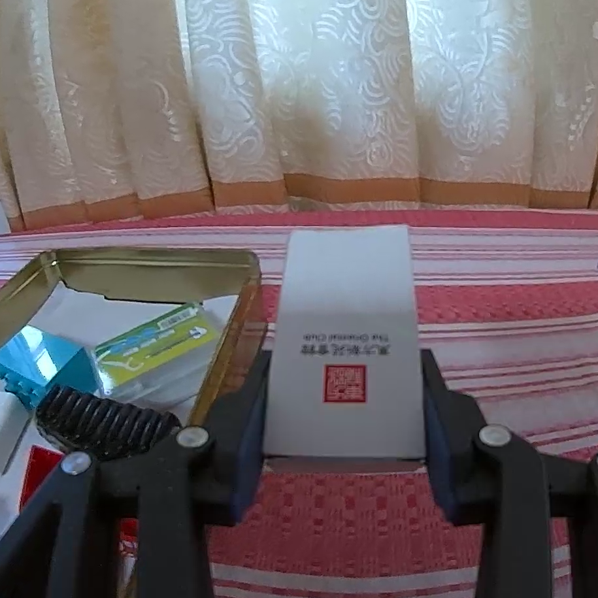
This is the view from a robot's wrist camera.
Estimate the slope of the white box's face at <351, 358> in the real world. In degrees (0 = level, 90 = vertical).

23°

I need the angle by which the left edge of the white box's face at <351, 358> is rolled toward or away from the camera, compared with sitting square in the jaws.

away by 3°

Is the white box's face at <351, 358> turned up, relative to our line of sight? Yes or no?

yes

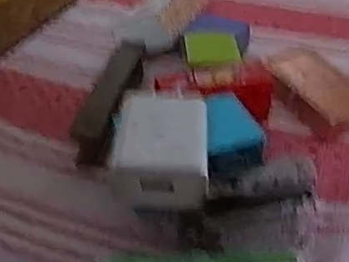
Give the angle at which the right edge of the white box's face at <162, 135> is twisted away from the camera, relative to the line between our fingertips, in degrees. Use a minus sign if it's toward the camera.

2

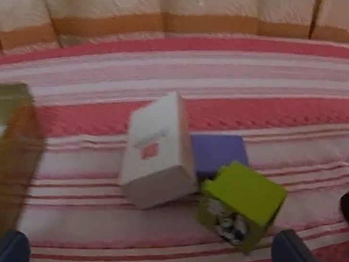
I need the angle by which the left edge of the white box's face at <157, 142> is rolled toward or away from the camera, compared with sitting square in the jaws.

away by 33°

